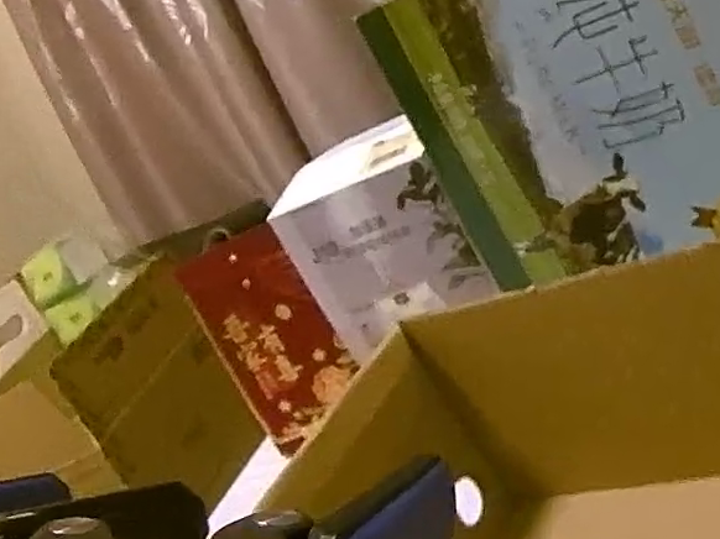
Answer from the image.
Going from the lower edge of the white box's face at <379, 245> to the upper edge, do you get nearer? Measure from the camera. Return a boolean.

True

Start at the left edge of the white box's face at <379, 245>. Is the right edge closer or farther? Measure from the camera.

Closer.

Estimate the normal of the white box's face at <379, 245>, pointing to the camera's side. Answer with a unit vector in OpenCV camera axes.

(-0.41, 0.51, -0.76)

